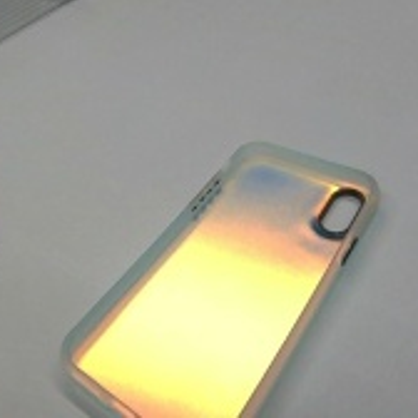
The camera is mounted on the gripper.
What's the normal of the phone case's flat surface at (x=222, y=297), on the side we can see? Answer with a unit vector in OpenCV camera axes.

x=-0.09, y=-0.69, z=-0.72

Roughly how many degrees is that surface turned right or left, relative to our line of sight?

Left by 5 degrees

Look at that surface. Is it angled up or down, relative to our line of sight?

Up

